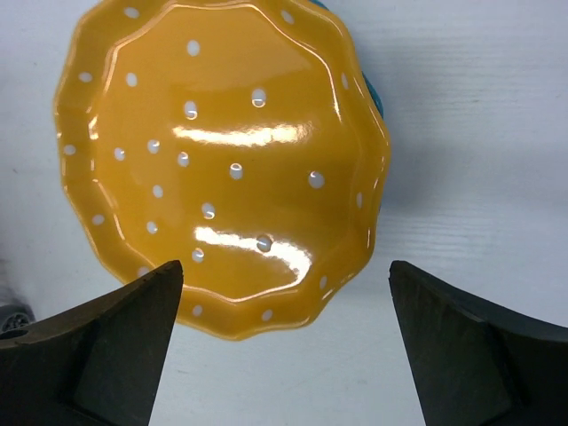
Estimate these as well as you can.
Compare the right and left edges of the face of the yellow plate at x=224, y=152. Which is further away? The left edge.
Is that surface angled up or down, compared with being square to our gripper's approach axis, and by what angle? 32° up.
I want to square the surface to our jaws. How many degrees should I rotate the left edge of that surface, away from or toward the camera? Turn it 18° toward the camera.
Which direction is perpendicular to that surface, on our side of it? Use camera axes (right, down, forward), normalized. [-0.32, 0.26, -0.91]
